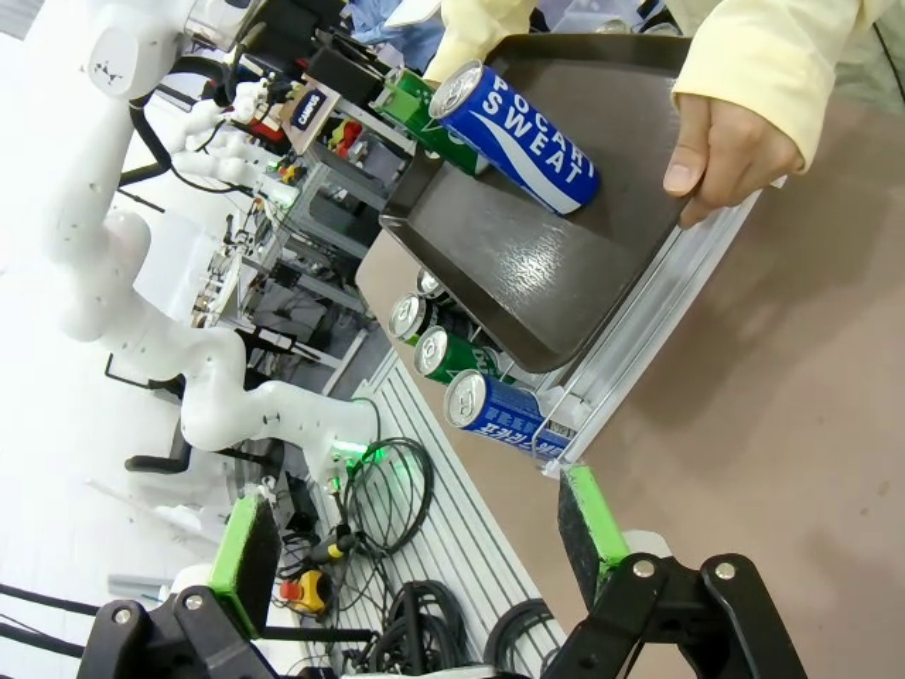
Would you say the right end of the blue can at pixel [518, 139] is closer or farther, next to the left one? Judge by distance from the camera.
Farther
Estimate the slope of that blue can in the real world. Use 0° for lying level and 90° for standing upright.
83 degrees
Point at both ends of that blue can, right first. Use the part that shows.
[589, 202] and [445, 80]
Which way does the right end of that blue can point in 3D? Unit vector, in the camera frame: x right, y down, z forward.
x=0.76, y=0.44, z=0.49
